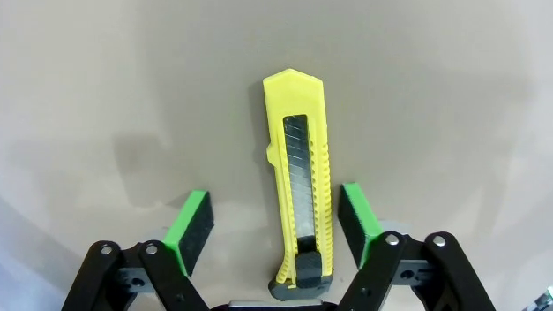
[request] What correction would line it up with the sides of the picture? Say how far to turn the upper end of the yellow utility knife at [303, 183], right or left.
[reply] Turn it right by 5°
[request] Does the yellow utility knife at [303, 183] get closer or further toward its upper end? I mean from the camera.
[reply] Closer
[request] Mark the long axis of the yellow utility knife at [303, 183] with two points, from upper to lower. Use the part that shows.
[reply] [293, 69] and [312, 298]
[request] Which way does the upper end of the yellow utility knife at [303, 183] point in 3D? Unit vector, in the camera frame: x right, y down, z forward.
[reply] (-0.11, -0.85, -0.52)
